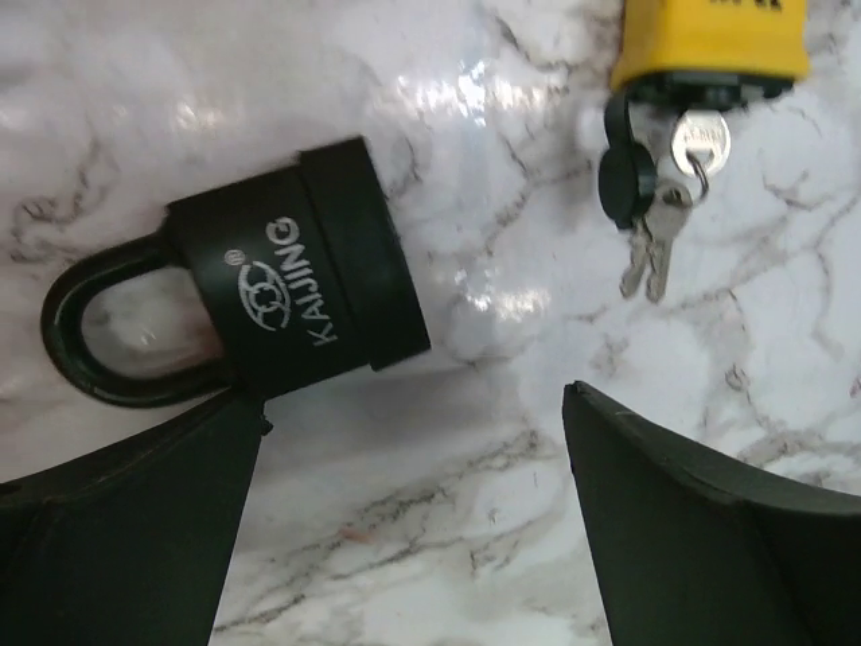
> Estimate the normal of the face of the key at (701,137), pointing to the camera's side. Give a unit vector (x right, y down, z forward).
(0.14, 0.29, -0.95)
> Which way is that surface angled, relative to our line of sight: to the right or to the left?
right
